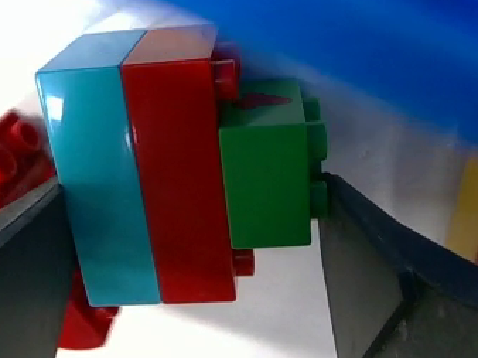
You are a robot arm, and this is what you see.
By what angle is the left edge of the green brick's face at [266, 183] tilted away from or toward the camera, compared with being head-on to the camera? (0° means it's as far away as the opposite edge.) 0 degrees
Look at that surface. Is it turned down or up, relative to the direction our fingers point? up
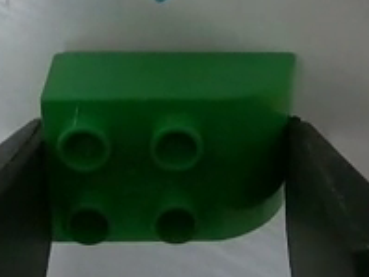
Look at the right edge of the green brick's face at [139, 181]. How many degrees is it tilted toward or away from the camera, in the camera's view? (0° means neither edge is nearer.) 0 degrees
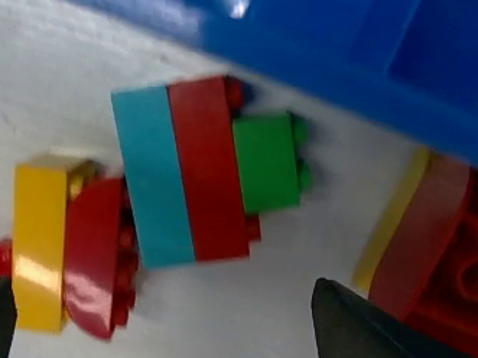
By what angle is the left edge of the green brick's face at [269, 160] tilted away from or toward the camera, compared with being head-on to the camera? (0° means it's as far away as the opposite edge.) toward the camera by 5 degrees
